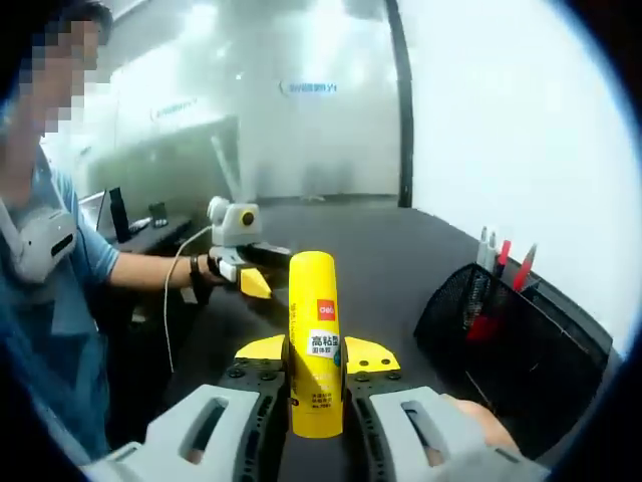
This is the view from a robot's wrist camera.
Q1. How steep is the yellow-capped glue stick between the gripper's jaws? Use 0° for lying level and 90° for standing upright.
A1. 39°.

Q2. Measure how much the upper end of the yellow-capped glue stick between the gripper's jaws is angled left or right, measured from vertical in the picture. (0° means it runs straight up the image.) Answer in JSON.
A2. {"direction": "left", "degrees": 3}

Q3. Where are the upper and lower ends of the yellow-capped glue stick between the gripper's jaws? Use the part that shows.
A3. <310, 252> and <320, 437>

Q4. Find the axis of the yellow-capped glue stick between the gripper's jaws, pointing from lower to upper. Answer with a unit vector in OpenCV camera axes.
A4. (-0.06, -0.87, 0.49)

